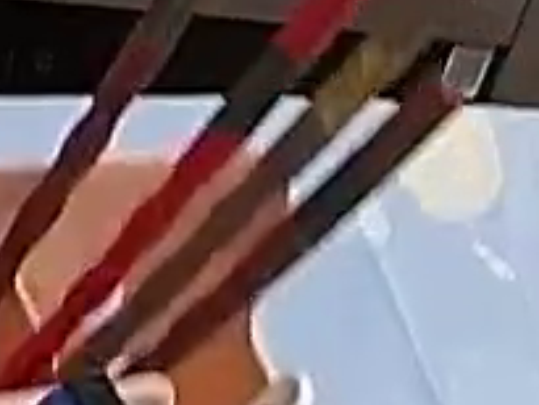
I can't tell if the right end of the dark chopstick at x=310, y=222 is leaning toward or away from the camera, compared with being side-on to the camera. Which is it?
toward

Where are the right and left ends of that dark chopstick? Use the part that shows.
x=466, y=68 and x=147, y=371

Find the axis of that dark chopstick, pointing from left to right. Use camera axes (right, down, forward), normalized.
x=0.68, y=-0.64, z=-0.35

